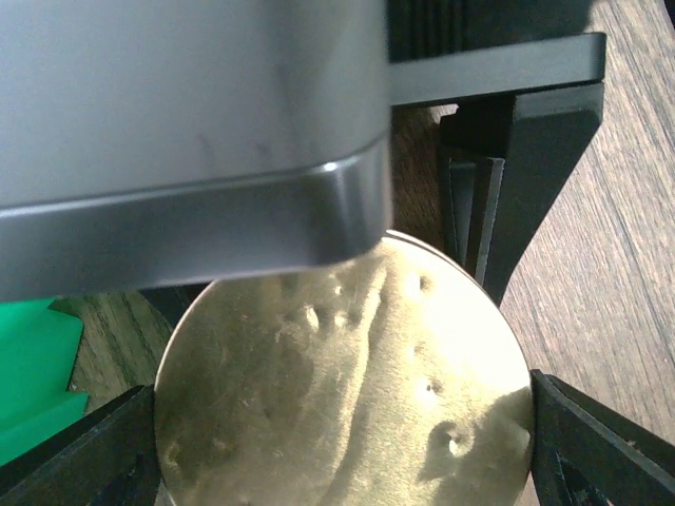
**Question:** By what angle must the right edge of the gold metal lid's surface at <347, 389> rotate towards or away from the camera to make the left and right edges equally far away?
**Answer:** Turn it away from the camera by 1 degree.

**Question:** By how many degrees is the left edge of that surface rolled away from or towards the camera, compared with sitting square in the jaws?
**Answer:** Away from the camera by 1 degree.

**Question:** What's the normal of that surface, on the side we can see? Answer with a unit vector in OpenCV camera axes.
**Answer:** [-0.04, -0.03, -1.00]

